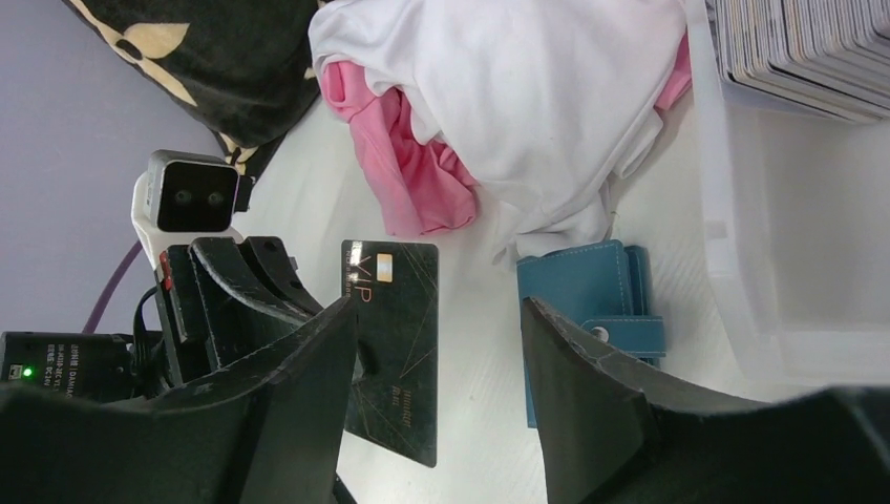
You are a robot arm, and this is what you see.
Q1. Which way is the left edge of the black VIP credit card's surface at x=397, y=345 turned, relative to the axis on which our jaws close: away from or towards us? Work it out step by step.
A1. Normal (right, down, forward): (-0.55, 0.01, -0.84)
Line between the fingertips: (1.00, 0.00, 0.00)
Result: Away.

